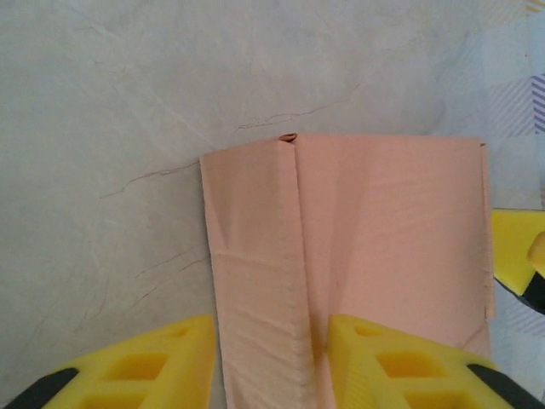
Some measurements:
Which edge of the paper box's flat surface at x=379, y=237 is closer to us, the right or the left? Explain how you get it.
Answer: Normal (right, down, forward): (0.65, 0.01, -0.76)
Result: Left.
